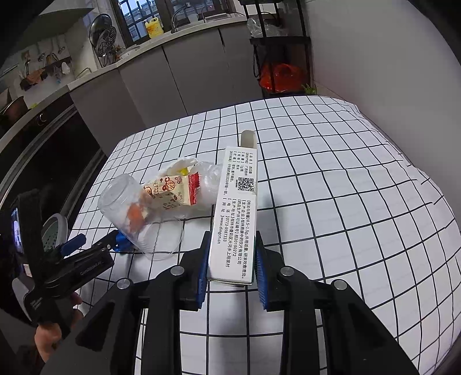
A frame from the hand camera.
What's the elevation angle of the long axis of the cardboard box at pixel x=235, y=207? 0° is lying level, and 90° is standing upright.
9 degrees.
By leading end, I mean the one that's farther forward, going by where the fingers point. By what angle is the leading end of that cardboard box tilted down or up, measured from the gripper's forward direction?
Up by 46 degrees.
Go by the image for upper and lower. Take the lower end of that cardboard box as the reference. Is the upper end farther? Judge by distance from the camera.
Yes.
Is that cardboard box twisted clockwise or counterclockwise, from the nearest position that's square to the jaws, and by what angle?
Clockwise by 7 degrees.
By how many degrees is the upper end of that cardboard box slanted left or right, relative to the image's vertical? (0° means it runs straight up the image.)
Right by 5 degrees.
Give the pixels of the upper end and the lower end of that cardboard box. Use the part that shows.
x=242, y=130 and x=228, y=284
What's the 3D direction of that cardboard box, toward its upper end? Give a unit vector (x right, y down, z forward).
x=0.10, y=-0.84, z=0.53
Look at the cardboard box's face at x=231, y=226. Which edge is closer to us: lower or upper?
The lower edge.
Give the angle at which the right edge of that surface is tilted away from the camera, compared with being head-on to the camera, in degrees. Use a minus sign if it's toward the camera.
2
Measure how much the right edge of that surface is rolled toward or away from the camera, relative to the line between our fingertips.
Away from the camera by 1 degree.
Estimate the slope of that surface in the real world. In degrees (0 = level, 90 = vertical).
18 degrees.
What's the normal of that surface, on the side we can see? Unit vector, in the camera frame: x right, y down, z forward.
x=0.02, y=-0.52, z=-0.85
